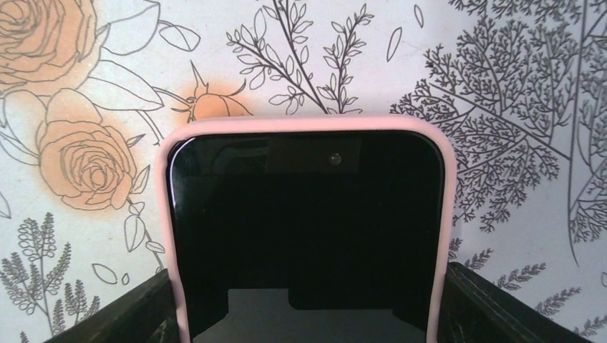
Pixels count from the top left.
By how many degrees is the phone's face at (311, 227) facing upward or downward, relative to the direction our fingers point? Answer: 10 deg upward.
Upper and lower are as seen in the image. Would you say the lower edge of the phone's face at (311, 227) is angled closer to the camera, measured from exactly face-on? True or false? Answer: False.
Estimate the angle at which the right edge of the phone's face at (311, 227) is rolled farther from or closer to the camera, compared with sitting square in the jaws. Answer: 3 deg farther from the camera.
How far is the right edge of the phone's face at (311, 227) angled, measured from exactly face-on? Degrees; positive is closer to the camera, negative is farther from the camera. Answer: -3
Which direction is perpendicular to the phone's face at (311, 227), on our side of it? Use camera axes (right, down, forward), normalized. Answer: x=0.02, y=0.25, z=-0.97
